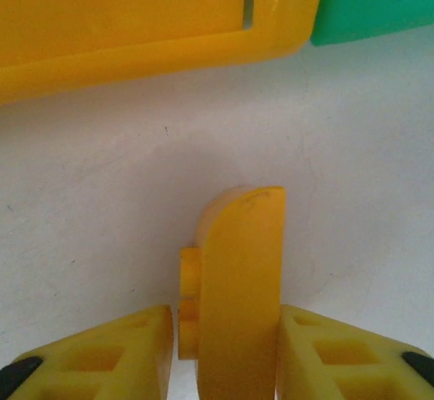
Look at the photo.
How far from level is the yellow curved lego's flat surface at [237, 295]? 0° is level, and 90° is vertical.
1°
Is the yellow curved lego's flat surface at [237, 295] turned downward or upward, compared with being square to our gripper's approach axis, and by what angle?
22° up
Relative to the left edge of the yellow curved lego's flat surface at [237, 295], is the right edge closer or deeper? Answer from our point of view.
Deeper
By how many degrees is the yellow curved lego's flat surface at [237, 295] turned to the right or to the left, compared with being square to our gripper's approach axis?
8° right
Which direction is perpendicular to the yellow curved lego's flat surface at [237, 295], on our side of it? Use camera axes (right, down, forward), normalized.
x=0.13, y=0.06, z=-0.99
